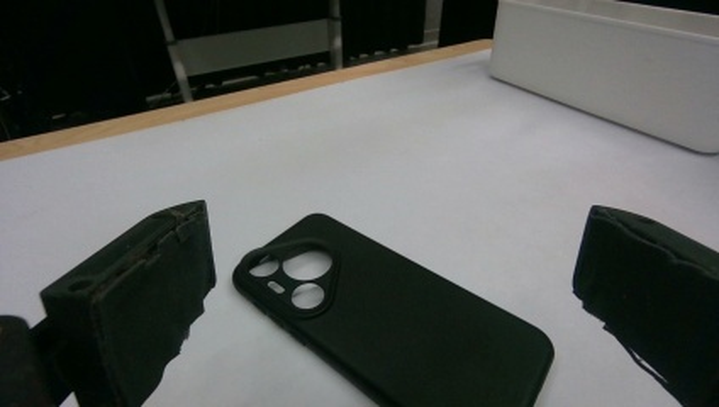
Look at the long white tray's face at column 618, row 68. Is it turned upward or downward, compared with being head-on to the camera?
Down
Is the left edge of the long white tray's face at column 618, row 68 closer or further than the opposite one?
Further
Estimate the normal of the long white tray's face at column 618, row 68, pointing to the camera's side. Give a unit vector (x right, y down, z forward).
x=-0.81, y=0.40, z=-0.43
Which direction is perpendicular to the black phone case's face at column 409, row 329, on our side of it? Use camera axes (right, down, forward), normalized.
x=0.00, y=-0.78, z=-0.63
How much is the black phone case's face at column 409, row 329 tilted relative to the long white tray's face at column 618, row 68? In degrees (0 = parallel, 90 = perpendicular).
87°
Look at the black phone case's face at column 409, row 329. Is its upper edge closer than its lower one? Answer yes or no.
No
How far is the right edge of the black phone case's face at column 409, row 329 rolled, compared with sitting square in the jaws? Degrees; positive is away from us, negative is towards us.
0
